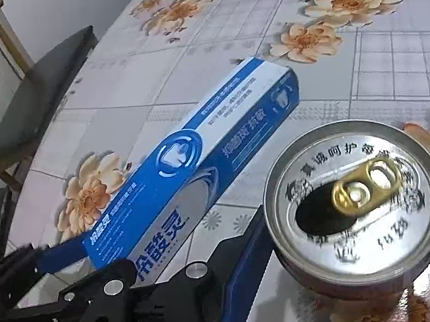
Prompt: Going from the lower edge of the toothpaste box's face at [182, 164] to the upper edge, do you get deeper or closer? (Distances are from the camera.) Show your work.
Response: Normal (right, down, forward): x=-0.40, y=-0.53, z=-0.74
Result: deeper

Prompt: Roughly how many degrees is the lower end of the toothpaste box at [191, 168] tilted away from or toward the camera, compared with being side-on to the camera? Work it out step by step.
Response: Ends: lower [108, 278]; upper [287, 66]
Axis, upper to lower (right, down, forward): x=-0.66, y=0.74, z=-0.15
Result: toward by 6°

